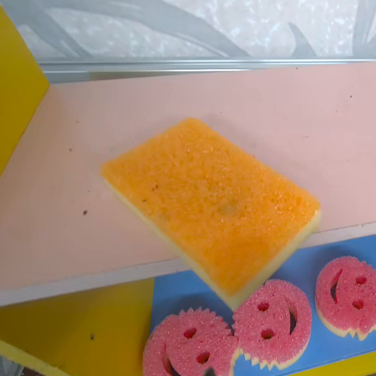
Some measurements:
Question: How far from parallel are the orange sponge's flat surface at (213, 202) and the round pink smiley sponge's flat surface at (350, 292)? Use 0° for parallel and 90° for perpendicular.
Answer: 1°

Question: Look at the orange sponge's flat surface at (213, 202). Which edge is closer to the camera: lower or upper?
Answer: lower

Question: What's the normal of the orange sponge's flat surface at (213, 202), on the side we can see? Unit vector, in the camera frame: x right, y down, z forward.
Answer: x=-0.24, y=-0.69, z=-0.68

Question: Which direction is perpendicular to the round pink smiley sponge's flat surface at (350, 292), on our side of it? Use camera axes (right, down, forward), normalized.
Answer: x=-0.24, y=-0.70, z=-0.67

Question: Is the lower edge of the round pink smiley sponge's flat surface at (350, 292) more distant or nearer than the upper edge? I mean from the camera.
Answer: nearer

